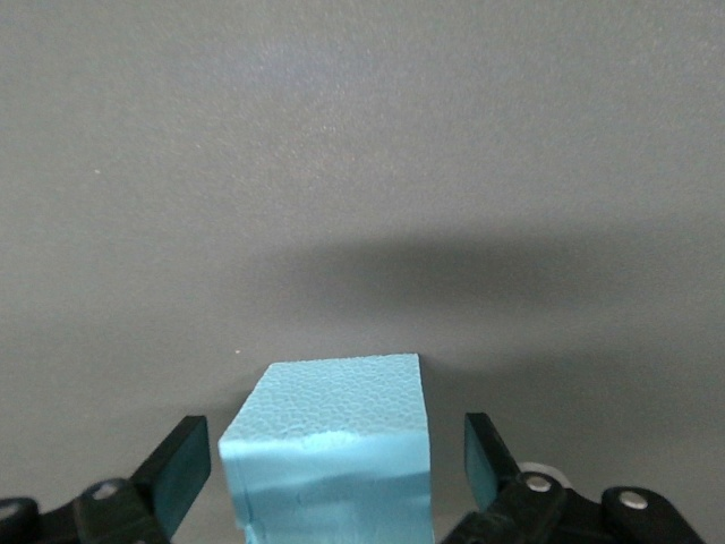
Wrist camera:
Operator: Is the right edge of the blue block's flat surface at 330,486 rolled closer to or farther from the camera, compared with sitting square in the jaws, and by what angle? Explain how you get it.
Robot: Normal (right, down, forward): (-0.03, 0.20, -0.98)
Line between the fingertips: (1.00, -0.02, -0.01)
Result: 1° closer
